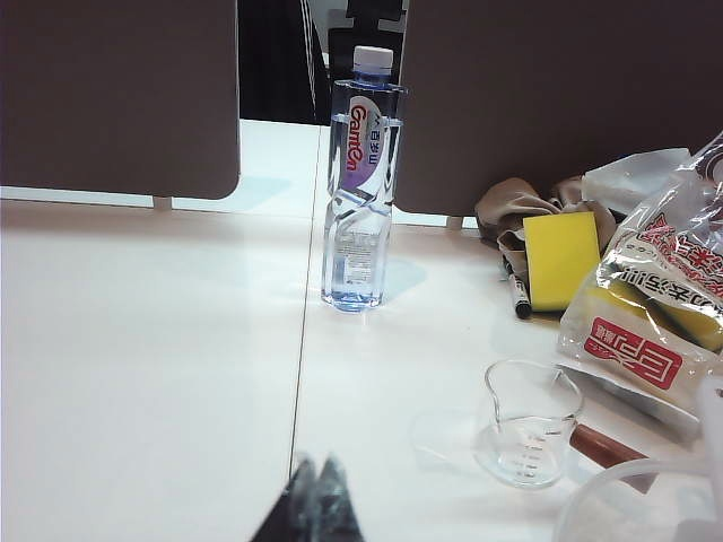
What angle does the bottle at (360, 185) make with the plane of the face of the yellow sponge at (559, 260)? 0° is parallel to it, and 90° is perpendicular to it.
45°
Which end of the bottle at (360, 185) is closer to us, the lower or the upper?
upper
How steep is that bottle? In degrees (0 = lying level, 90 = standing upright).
89°
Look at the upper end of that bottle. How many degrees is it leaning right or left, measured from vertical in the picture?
4° right
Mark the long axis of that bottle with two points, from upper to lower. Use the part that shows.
(369, 46) and (351, 311)
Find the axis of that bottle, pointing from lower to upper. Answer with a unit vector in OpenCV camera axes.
[0.07, -0.90, -0.43]
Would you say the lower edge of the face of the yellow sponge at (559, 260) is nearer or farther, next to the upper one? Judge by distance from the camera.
nearer
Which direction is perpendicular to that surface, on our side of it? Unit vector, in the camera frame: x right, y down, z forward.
[-0.31, -0.40, -0.86]
